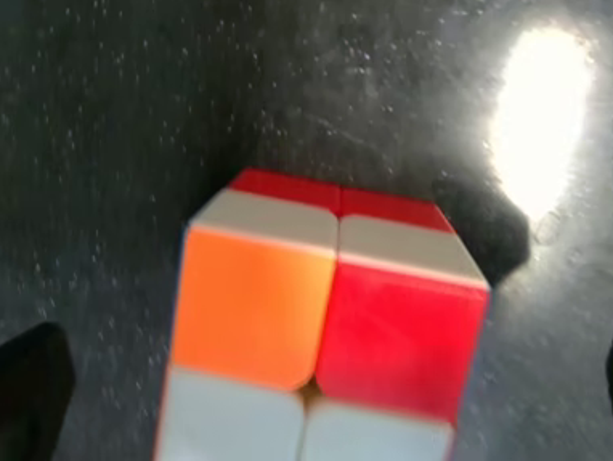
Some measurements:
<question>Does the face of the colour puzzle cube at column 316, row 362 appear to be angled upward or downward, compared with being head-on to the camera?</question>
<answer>down</answer>
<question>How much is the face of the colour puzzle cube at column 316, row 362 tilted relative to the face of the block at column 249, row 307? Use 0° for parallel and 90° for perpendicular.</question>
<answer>0°</answer>
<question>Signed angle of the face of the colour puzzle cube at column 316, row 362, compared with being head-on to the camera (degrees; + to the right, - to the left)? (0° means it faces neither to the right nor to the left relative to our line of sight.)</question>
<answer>-4</answer>
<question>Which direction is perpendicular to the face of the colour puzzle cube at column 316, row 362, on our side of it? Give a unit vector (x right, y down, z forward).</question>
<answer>(-0.08, 0.28, -0.96)</answer>
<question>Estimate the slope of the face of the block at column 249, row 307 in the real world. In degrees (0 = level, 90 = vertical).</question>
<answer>1°</answer>
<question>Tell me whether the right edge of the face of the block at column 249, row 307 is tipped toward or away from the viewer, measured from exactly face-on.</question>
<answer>toward</answer>
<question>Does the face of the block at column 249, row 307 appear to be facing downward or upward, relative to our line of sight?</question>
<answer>down</answer>
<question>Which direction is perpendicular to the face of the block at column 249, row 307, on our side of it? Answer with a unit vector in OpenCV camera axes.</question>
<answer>(-0.08, 0.27, -0.96)</answer>
